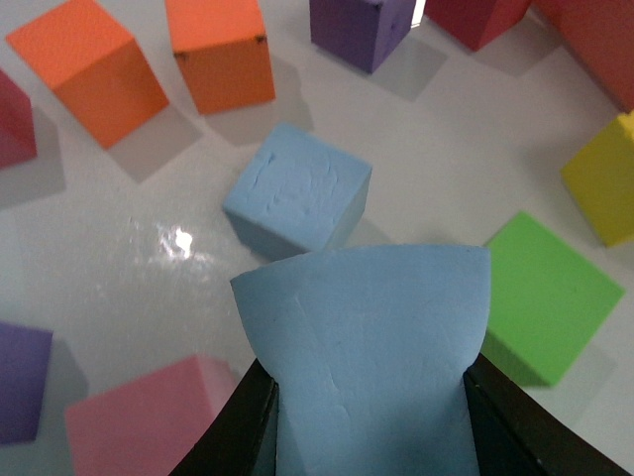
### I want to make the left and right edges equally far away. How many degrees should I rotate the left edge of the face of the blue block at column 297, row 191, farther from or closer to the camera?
Turn it 4 degrees closer to the camera.

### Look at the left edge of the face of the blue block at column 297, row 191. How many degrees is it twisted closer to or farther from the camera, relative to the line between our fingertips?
2 degrees farther.

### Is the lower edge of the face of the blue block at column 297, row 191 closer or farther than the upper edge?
Closer.

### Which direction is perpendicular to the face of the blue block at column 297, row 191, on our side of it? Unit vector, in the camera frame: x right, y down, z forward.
[-0.02, -0.39, -0.92]

